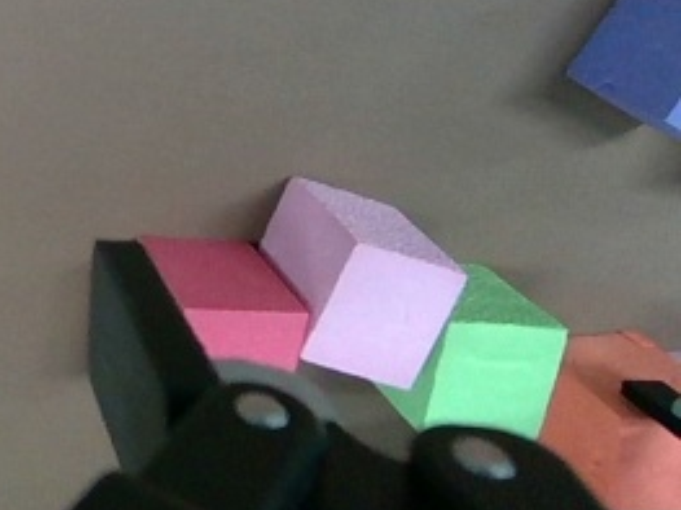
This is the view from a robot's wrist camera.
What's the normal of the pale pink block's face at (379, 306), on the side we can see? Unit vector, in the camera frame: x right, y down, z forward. x=0.45, y=0.50, z=-0.74
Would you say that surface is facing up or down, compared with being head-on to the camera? Down.
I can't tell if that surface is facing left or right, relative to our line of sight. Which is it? Right.
